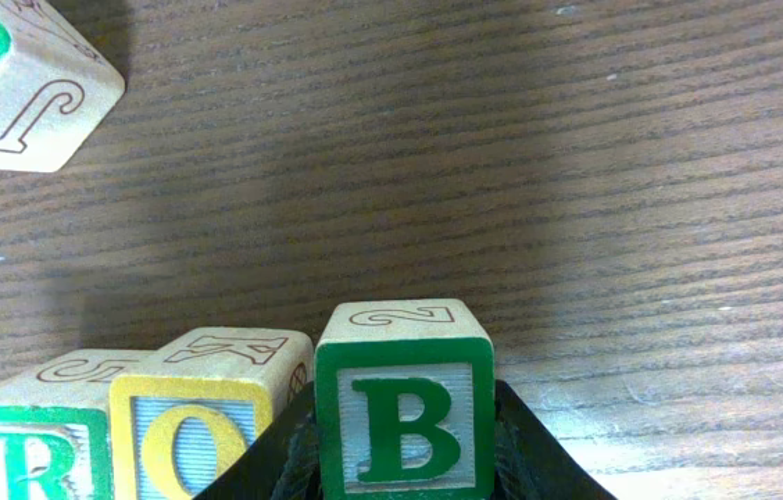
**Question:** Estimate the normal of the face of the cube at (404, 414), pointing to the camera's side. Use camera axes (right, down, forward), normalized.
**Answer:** [0.01, 0.05, -1.00]

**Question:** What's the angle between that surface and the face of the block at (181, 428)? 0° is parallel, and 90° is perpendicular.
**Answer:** 3 deg.

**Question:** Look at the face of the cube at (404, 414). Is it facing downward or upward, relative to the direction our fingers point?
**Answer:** Up.

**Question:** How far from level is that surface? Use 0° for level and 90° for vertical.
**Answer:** 6 deg.

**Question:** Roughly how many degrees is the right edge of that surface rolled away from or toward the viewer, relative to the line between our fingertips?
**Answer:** 1 deg away.

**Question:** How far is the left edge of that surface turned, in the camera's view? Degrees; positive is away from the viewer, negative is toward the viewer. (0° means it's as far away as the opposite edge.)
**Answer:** -2

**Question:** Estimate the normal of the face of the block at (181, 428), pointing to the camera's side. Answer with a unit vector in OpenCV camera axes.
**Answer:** [-0.03, 0.10, -0.99]

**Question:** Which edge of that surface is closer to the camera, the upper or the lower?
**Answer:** Upper.

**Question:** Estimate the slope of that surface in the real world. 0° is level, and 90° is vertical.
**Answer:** 2 deg.

